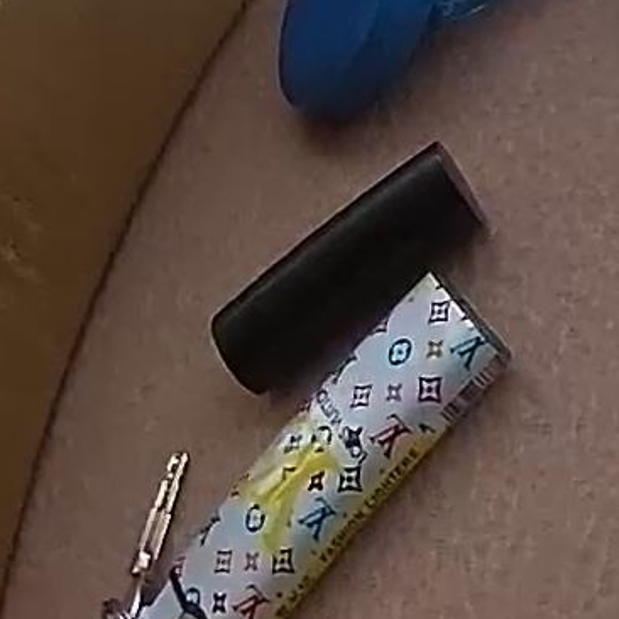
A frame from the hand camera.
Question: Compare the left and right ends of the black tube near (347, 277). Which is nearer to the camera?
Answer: Right.

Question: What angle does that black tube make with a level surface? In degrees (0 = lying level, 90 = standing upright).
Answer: 2°.

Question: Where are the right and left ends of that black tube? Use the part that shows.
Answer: (466, 180) and (234, 380)

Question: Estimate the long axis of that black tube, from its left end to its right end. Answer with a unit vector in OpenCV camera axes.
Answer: (0.75, -0.59, -0.29)

